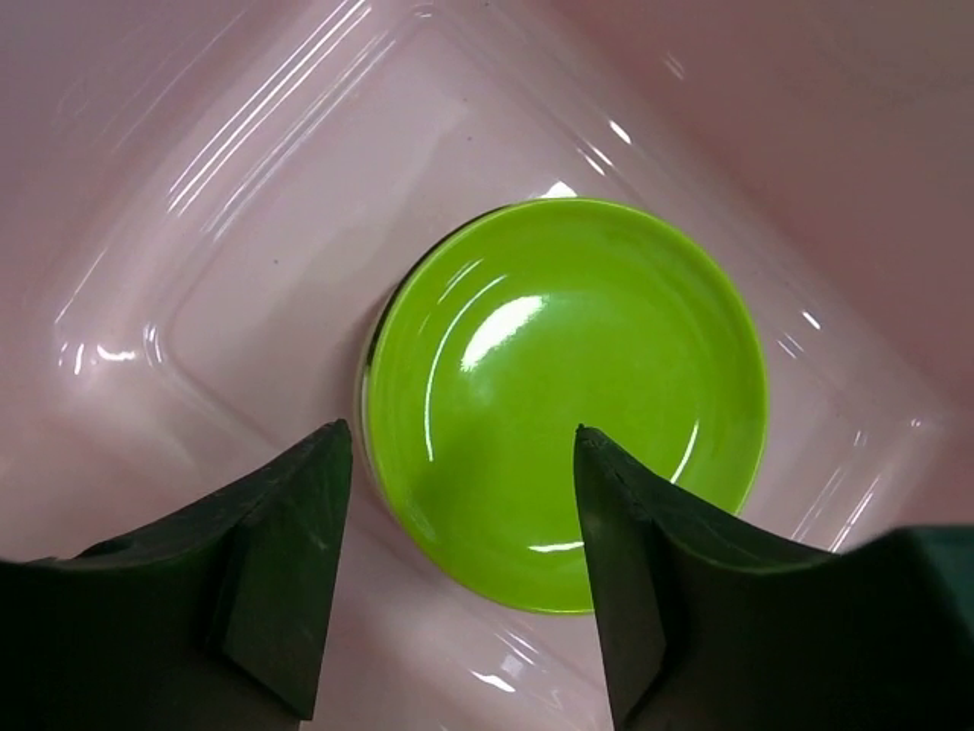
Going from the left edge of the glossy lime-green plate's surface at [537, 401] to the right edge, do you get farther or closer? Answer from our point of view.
farther
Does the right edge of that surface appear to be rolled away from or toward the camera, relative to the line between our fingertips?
away
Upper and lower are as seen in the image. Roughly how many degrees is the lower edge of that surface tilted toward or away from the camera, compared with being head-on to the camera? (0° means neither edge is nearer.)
3° away
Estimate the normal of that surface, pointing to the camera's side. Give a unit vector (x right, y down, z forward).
x=0.15, y=-0.01, z=-0.99
